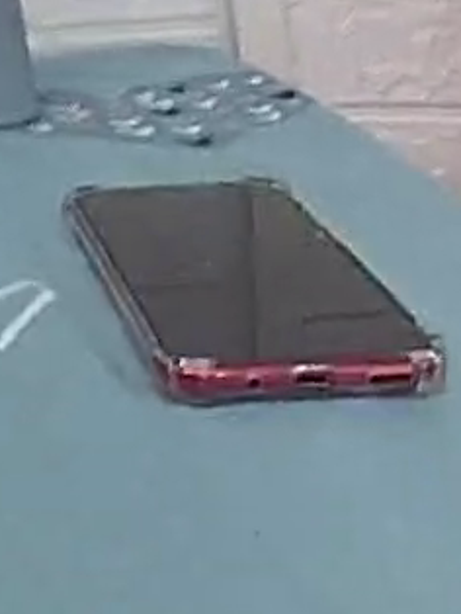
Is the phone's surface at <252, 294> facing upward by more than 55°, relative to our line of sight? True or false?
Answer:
true
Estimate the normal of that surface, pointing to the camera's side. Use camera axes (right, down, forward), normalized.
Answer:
(-0.03, -0.93, -0.35)
